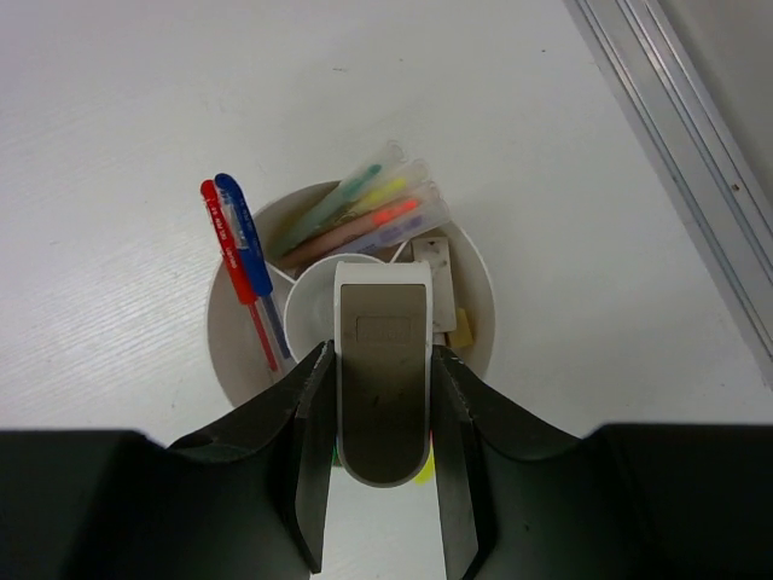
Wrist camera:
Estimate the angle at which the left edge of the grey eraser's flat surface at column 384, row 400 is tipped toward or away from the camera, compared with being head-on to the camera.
away by 3°
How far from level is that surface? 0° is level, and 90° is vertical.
8°
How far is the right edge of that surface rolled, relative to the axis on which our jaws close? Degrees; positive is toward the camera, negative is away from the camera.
2
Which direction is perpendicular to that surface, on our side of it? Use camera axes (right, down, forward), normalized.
x=-0.04, y=0.05, z=-1.00
